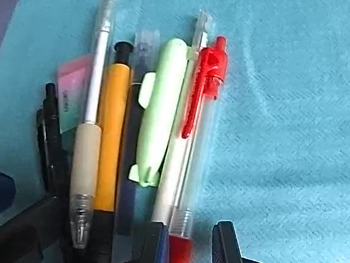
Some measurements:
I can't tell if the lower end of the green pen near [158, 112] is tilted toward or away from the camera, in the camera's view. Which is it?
Toward
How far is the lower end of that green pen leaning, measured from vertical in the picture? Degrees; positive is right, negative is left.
-13
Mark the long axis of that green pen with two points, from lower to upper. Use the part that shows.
[142, 186] and [176, 38]
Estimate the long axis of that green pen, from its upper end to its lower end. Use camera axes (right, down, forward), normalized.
x=-0.19, y=0.94, z=-0.30
